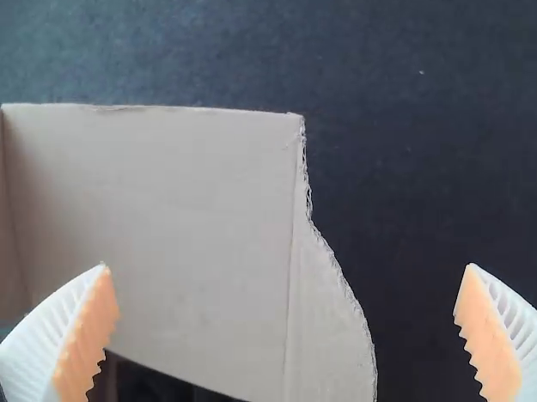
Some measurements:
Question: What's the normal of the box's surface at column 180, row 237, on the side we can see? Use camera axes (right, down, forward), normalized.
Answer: [-0.30, 0.22, -0.93]

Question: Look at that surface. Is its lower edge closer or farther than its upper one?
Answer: farther

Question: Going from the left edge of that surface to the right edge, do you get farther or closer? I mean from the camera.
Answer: closer

